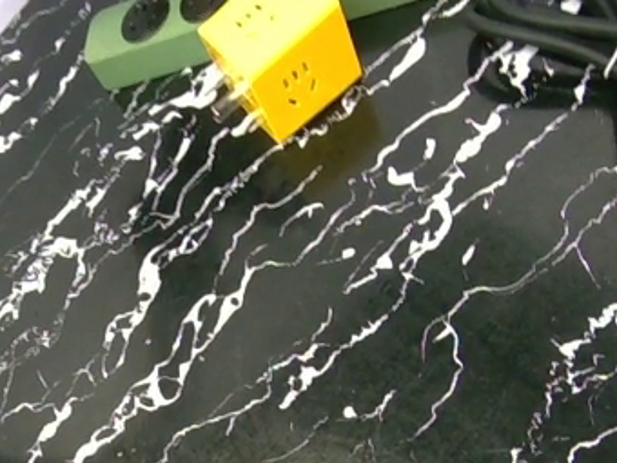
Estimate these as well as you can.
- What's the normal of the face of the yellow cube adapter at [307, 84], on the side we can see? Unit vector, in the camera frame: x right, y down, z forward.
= (0.55, 0.60, -0.58)
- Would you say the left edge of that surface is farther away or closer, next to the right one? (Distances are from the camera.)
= closer
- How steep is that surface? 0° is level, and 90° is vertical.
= 89 degrees
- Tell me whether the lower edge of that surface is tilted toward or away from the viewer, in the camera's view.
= away
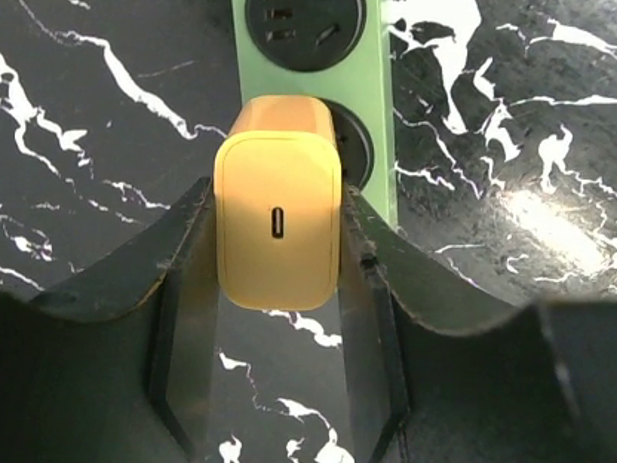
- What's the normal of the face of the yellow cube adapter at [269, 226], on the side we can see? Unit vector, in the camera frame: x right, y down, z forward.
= (-0.01, 0.46, -0.89)
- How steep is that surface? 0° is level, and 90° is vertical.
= 10 degrees
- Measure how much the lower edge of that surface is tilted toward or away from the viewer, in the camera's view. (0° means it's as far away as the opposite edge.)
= away by 27 degrees
